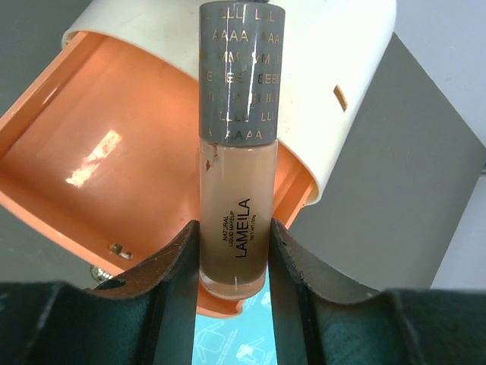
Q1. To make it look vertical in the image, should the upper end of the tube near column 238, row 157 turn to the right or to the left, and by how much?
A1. turn it 1 degree left

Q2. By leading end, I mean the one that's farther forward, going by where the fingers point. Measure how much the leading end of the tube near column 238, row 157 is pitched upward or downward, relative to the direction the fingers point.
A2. 57 degrees up

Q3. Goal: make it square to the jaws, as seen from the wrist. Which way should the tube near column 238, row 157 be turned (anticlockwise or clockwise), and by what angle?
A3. turn it 1 degree anticlockwise

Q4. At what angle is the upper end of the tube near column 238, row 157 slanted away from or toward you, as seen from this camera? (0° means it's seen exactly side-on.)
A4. 15 degrees toward

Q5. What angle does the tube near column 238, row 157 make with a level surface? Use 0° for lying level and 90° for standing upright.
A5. 16 degrees

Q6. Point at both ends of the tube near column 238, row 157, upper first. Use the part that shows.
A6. column 241, row 1 and column 235, row 299

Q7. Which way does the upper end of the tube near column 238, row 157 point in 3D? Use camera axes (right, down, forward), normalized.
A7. [0.02, -0.96, -0.28]

